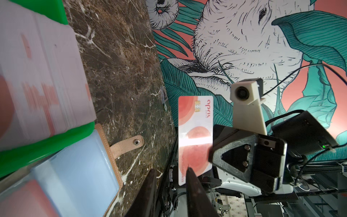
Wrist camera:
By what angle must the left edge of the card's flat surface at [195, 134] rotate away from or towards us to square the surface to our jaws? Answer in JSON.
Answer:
{"turn": "away", "degrees": 25}
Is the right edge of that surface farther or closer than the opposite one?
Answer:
Farther
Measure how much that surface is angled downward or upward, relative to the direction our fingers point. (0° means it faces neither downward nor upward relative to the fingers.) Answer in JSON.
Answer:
{"direction": "up", "degrees": 23}
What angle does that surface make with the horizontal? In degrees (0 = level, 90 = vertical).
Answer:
51 deg
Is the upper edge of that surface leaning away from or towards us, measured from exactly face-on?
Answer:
Towards
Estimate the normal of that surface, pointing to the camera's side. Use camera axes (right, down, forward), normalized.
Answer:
x=0.45, y=0.08, z=-0.89
